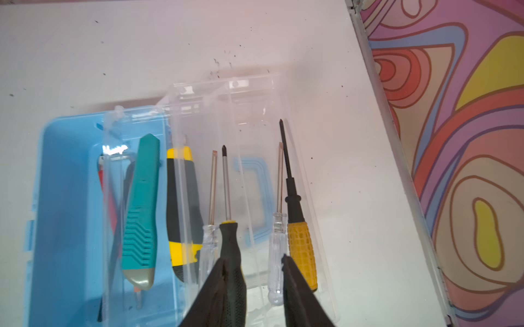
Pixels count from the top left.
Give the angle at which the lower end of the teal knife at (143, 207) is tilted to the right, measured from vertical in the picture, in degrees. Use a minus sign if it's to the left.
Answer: -5
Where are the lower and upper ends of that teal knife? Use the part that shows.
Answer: (135, 292) and (150, 133)
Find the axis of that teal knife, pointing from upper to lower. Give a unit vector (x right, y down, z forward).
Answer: (0.08, 0.96, -0.28)
